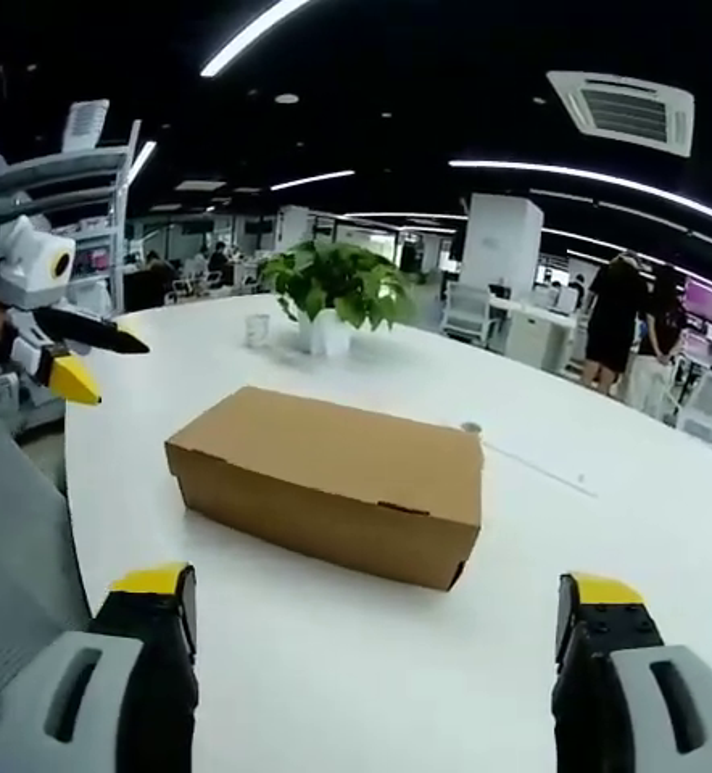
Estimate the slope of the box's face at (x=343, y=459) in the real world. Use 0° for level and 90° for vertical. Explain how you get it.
Normal (right, down, forward): x=0.08, y=-0.93, z=-0.37
Up: x=0.09, y=-0.93, z=-0.37
Result: 1°.
